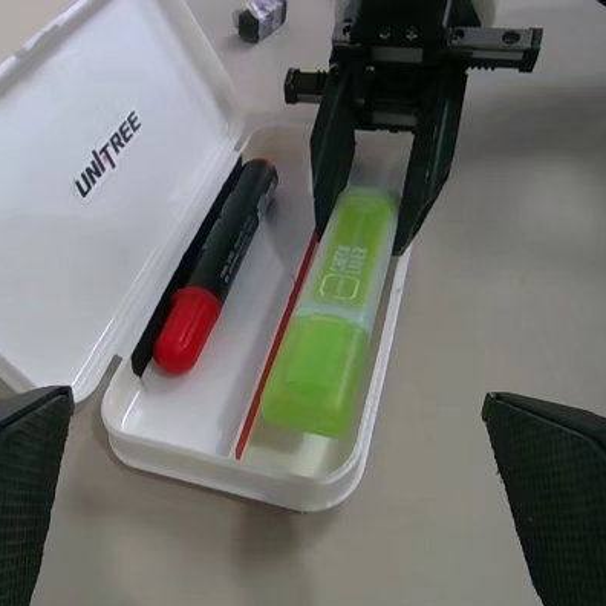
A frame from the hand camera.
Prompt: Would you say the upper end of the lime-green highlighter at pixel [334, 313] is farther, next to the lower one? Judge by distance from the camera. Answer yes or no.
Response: Yes.

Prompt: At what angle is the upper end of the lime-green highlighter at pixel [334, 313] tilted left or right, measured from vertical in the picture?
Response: Right by 18 degrees.

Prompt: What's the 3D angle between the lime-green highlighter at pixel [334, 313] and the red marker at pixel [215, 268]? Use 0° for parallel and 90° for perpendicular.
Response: 2 degrees.

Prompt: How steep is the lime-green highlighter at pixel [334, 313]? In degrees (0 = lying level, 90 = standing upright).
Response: 2 degrees.

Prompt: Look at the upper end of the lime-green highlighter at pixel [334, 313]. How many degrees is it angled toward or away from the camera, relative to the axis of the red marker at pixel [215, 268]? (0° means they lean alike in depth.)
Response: 0 degrees.

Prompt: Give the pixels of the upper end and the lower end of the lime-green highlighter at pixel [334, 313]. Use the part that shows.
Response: [375, 190] and [296, 431]

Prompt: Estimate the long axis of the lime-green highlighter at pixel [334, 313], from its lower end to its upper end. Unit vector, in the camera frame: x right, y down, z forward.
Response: x=0.26, y=-0.71, z=0.65

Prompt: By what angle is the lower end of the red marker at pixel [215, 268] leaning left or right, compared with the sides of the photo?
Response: Left by 25 degrees.

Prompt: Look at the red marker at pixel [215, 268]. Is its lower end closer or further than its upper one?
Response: Closer.

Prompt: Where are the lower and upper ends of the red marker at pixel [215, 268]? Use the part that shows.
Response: [167, 372] and [265, 160]

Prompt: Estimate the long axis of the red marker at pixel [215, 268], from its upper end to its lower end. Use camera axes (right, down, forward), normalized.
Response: x=-0.24, y=0.72, z=-0.65

